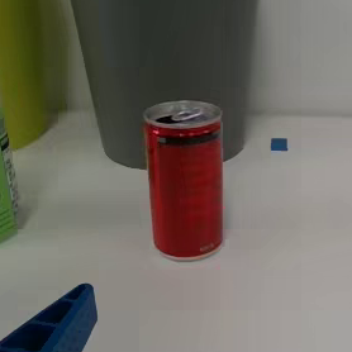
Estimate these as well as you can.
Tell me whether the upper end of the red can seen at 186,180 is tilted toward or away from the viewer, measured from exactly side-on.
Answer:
toward
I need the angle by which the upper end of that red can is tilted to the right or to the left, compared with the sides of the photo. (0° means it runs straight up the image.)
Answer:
4 degrees left
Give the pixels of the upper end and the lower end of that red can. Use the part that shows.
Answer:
181,102 and 192,259
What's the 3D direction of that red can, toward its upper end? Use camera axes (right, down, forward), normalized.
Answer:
x=-0.07, y=-0.91, z=-0.41
